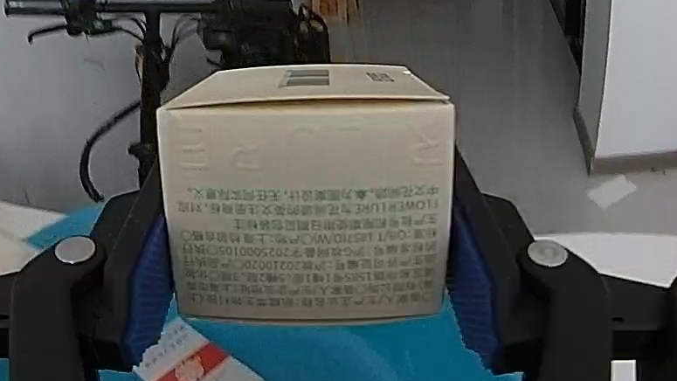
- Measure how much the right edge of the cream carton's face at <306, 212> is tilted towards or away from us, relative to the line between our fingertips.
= 3° towards us
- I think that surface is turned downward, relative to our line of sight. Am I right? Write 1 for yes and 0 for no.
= 1
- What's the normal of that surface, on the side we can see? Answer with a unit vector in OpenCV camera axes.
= x=0.02, y=0.28, z=-0.96
